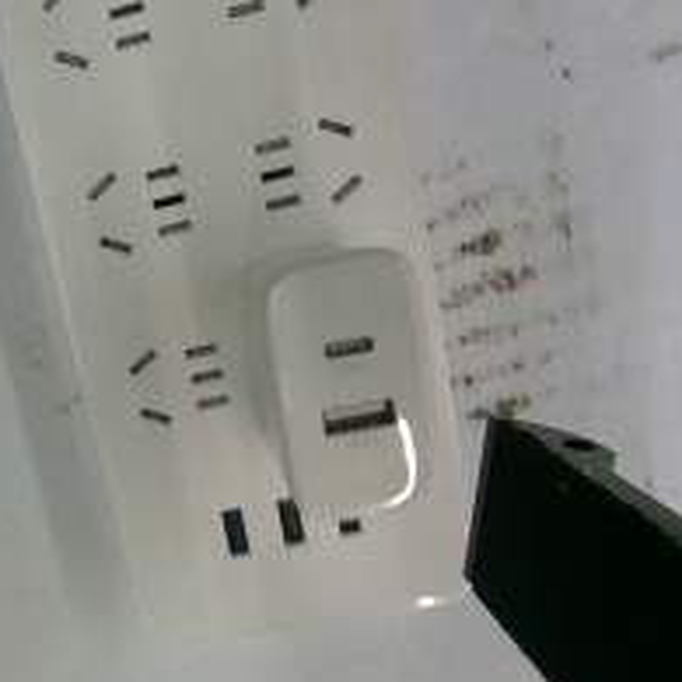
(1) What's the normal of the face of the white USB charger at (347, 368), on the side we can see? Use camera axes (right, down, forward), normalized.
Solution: x=0.16, y=-0.02, z=-0.99
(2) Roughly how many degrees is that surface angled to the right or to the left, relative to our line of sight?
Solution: To the right by 10 degrees
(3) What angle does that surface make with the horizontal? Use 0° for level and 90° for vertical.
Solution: 9 degrees
